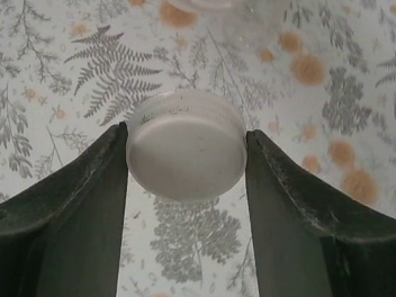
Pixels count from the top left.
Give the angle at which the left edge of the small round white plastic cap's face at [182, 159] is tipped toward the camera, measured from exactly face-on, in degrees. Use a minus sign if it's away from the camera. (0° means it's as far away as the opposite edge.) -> 0
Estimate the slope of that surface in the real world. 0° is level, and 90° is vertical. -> 56°
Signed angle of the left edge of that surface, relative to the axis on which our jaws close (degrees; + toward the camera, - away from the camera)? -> 1
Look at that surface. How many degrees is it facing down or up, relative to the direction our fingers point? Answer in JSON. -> {"direction": "up", "degrees": 19}
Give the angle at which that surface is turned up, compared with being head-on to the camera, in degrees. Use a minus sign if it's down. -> -40
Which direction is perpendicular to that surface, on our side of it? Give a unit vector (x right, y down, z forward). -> x=0.03, y=0.63, z=-0.78
